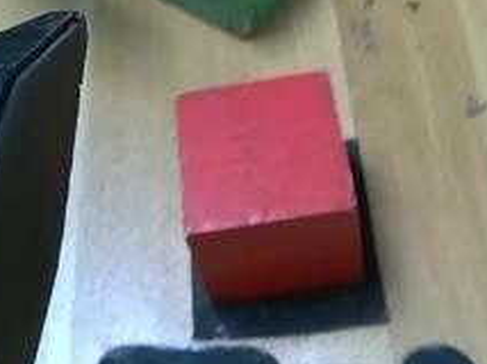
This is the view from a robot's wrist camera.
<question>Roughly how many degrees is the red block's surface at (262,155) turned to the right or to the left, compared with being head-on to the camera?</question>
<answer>6 deg left</answer>
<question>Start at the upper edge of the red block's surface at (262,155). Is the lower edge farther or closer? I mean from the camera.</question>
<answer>Closer</answer>
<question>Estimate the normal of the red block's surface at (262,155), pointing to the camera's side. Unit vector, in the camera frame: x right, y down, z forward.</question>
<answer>x=-0.11, y=-0.49, z=-0.86</answer>
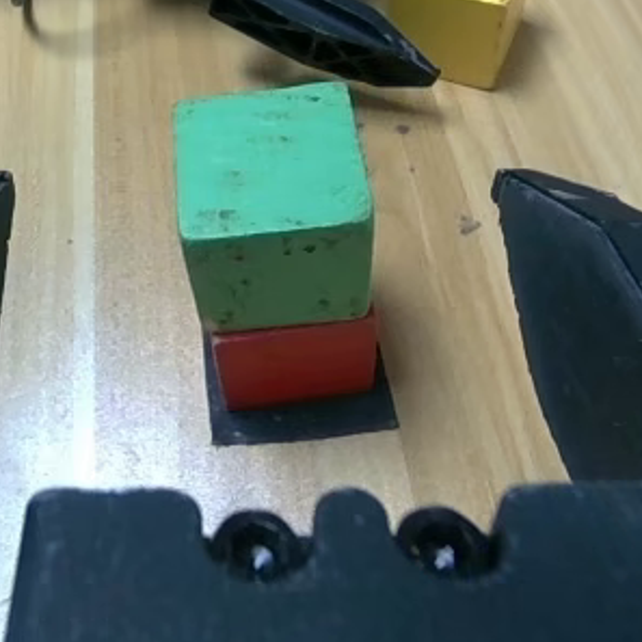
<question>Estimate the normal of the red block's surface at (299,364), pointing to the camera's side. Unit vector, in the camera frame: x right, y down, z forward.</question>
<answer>x=0.21, y=0.83, z=-0.51</answer>
